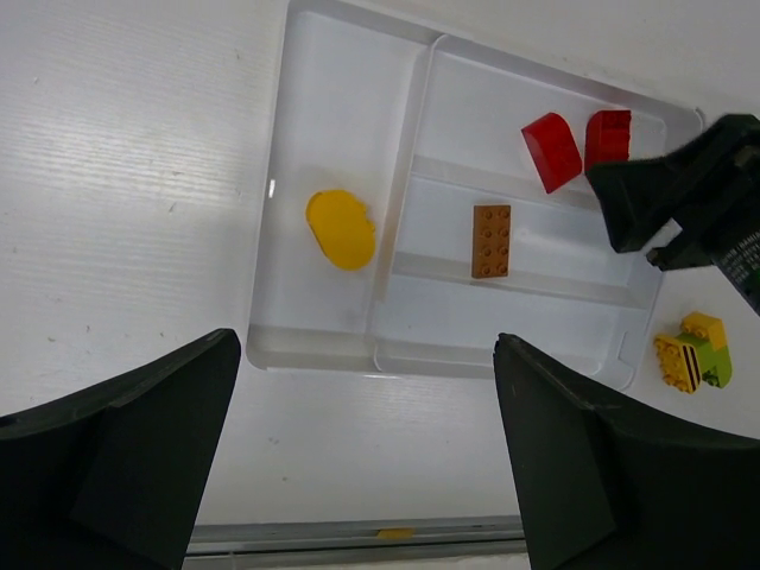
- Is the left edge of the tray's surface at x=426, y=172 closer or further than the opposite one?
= closer
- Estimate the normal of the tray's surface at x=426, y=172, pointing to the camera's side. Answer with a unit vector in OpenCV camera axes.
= x=0.26, y=0.21, z=-0.94
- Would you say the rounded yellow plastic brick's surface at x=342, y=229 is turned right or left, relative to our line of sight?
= right
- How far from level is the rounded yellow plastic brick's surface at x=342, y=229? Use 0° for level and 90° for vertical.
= 1 degree
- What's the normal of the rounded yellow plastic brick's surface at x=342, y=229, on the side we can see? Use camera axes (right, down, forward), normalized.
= x=0.24, y=0.20, z=-0.95
